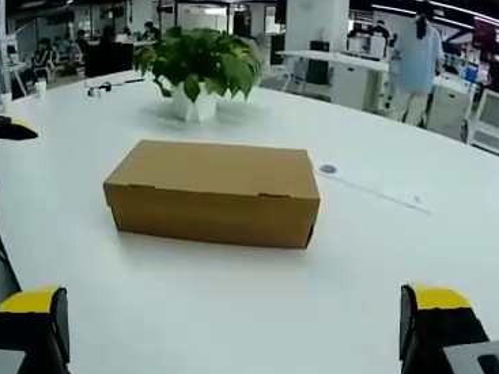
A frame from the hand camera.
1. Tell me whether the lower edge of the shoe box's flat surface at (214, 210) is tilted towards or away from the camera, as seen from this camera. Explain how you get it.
Normal (right, down, forward): [-0.05, 0.56, -0.83]
Result: Away from the camera.
